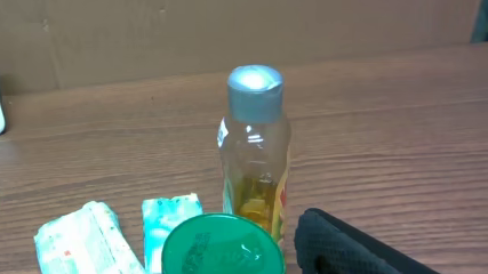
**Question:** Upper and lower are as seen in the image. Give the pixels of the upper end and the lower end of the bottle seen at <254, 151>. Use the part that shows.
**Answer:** <252, 65> and <256, 243>

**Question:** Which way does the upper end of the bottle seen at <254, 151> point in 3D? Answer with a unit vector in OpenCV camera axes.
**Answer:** x=-0.01, y=-0.90, z=-0.43

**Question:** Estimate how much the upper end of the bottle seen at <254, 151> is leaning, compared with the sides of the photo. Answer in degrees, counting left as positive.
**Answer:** 1

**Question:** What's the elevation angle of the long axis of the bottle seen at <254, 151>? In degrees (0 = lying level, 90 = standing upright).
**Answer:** 83 degrees

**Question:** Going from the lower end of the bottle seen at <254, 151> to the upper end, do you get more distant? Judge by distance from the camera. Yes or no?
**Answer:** no

